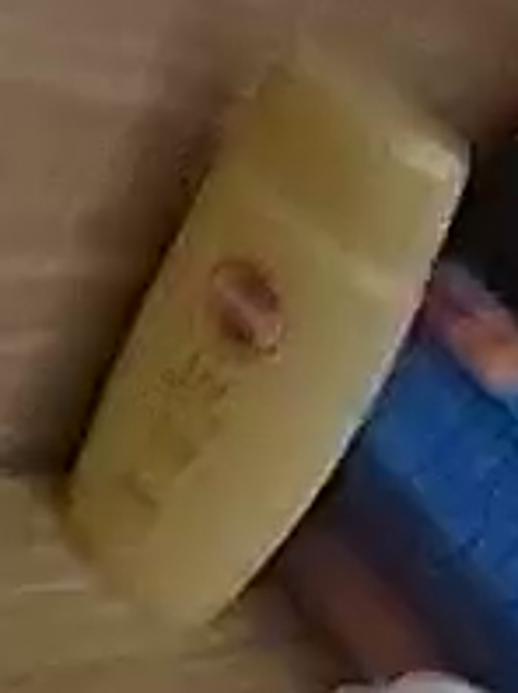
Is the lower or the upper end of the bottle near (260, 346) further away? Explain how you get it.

Ends: upper (380, 89); lower (127, 598)
Axis, lower to upper (right, down, forward): [0.47, -0.82, -0.34]
Result: Lower

